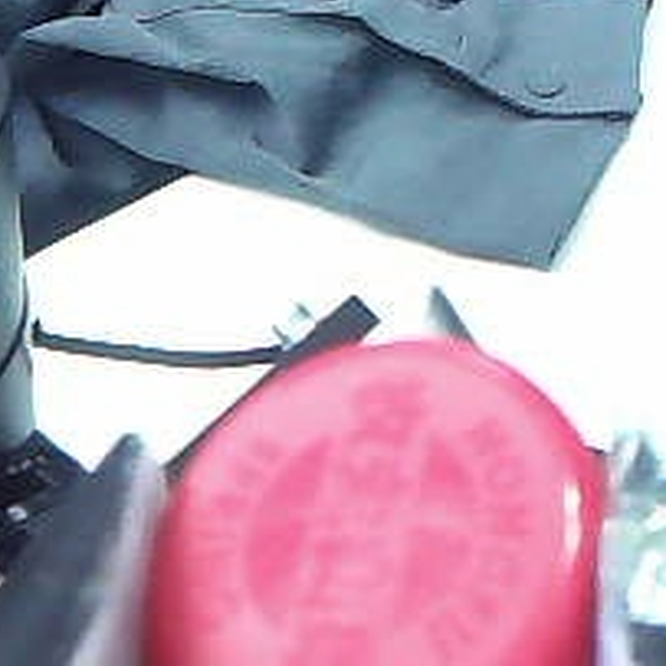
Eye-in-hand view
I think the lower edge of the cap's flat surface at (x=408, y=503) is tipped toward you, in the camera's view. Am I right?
Yes.
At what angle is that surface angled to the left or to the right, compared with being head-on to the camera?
Left by 4°.
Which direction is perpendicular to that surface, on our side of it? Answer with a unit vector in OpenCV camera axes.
(-0.09, -0.59, -0.80)
